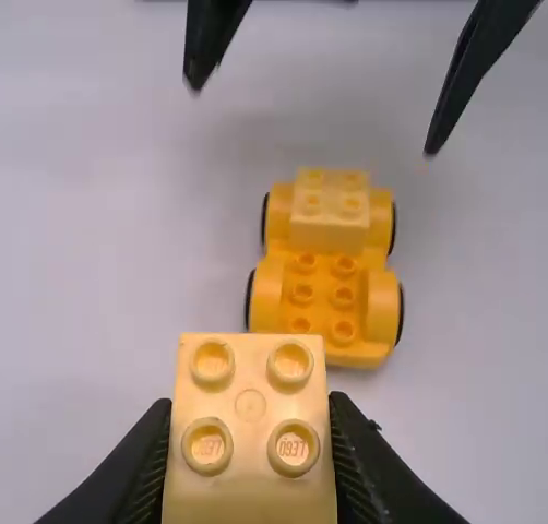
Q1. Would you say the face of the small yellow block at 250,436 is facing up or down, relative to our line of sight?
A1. Up

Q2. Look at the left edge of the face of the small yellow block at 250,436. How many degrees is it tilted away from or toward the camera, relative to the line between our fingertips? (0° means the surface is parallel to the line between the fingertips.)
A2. 0 degrees

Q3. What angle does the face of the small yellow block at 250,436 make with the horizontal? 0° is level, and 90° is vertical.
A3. 4 degrees

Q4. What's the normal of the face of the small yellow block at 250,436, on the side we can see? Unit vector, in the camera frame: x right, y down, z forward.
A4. [0.04, -0.58, -0.81]

